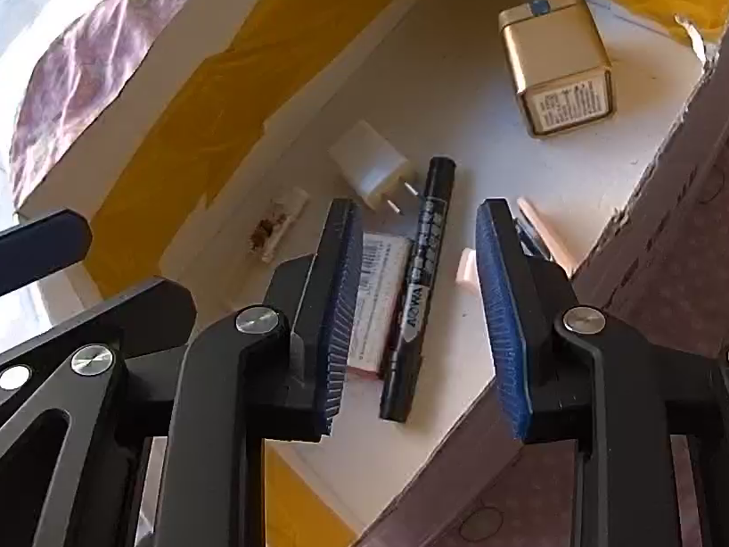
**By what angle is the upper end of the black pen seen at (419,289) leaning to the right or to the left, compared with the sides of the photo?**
11 deg right

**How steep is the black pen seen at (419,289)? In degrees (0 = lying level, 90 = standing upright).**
1 deg

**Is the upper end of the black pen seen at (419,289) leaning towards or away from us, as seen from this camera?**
away

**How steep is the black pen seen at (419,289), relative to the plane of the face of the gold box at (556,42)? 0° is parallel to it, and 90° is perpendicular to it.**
1 deg

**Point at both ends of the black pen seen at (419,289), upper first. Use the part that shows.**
(443,156) and (392,421)

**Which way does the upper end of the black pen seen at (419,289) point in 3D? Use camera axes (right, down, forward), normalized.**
(0.22, -0.96, 0.17)

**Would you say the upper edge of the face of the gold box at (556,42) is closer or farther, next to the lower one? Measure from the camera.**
farther

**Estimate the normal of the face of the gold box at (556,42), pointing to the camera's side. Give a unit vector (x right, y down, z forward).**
(-0.44, -0.24, -0.86)

